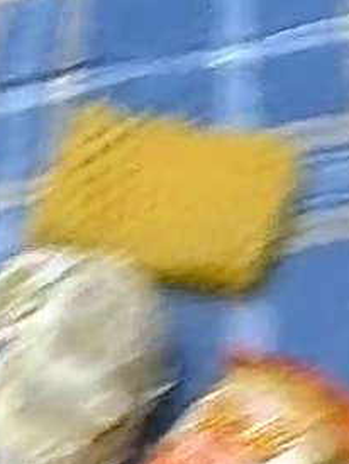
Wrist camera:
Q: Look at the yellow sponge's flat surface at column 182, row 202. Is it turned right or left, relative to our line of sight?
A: Left
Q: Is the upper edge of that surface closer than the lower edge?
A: Nope
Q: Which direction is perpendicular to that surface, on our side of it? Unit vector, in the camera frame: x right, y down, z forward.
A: x=-0.28, y=-0.59, z=-0.76
